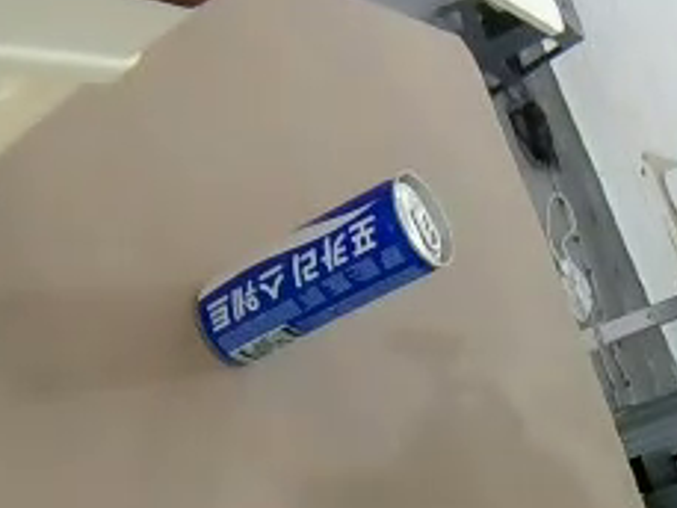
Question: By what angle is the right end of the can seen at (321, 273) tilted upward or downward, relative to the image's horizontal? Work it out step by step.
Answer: Ends: right (442, 214); left (203, 337)
Result: upward by 27 deg

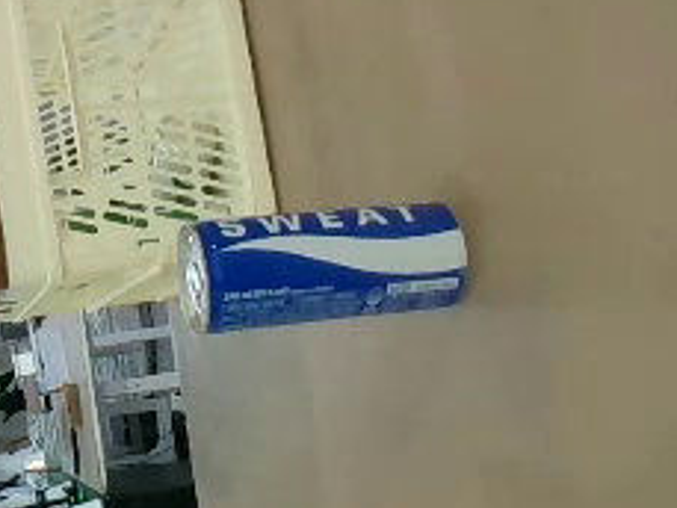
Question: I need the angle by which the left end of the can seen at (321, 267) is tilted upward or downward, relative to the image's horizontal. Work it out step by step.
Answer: Ends: left (179, 283); right (464, 254)
Result: downward by 6 deg

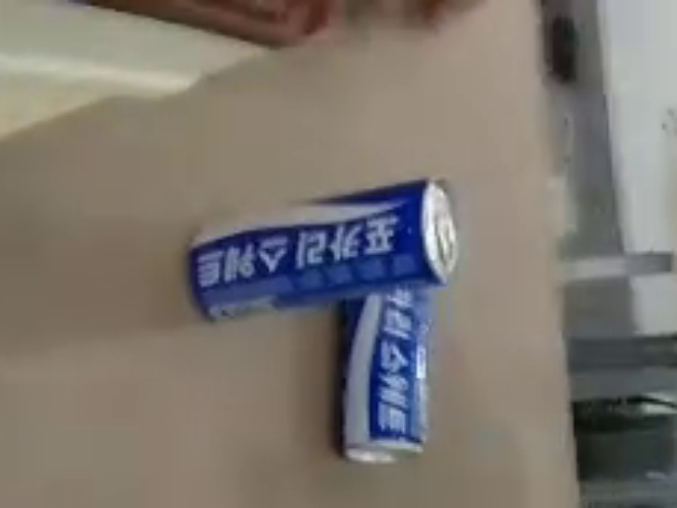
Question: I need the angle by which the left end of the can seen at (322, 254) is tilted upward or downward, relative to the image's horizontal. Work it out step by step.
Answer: Ends: left (189, 282); right (455, 231)
Result: downward by 11 deg

